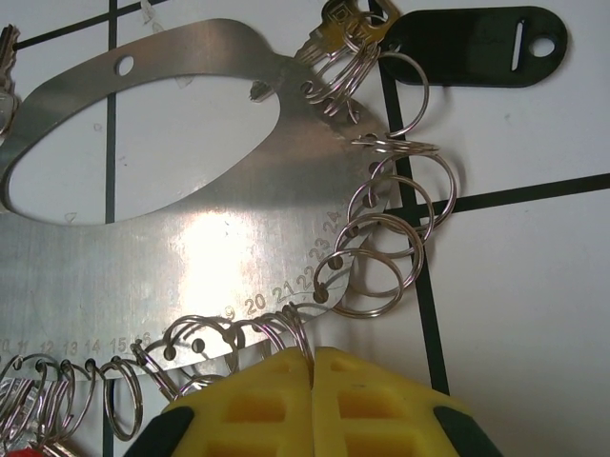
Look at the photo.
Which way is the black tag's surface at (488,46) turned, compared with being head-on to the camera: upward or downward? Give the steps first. Normal (right, down, forward): x=-0.24, y=-0.21, z=-0.95
Result: up
